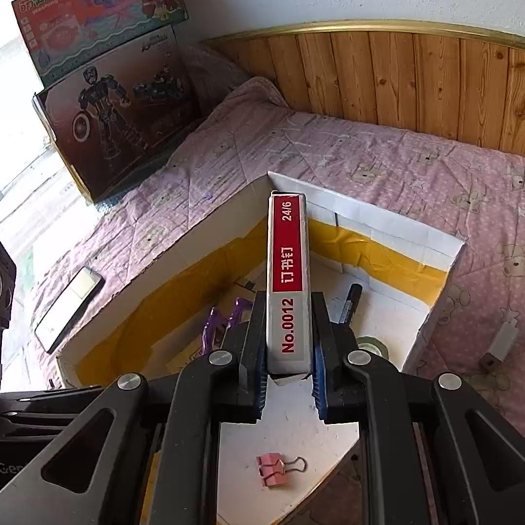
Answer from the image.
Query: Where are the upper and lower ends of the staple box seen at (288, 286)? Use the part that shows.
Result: (289, 191) and (287, 380)
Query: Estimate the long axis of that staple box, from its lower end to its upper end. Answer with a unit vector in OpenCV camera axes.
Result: (0.06, -0.88, 0.47)
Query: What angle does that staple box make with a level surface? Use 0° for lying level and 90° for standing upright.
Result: 11°.
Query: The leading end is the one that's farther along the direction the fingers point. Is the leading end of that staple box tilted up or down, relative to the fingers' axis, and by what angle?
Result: 39° up.
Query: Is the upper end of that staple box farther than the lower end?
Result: Yes.
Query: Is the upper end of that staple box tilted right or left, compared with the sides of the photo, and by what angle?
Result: 1° right.
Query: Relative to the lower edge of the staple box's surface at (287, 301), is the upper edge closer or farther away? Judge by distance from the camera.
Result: Farther away.
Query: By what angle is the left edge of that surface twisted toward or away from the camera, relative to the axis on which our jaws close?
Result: 6° away from the camera.
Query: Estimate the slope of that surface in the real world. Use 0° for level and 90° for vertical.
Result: 13°.
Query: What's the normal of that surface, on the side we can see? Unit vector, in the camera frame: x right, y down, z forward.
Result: (-0.17, -0.46, -0.87)
